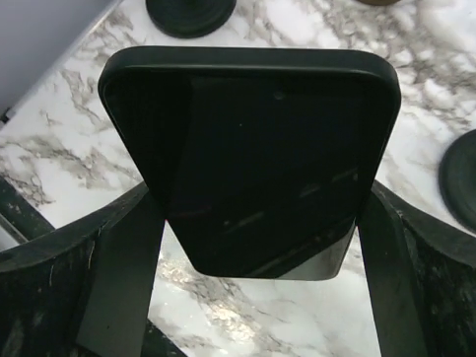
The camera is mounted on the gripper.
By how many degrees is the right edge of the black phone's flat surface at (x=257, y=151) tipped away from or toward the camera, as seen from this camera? 6° toward.
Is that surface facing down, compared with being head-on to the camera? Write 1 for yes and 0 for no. 1
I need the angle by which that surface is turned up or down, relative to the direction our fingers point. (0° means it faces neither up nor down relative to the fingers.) 1° up.
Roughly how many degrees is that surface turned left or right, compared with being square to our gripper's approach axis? 2° left.
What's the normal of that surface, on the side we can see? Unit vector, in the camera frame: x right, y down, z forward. (-0.09, 0.82, -0.56)
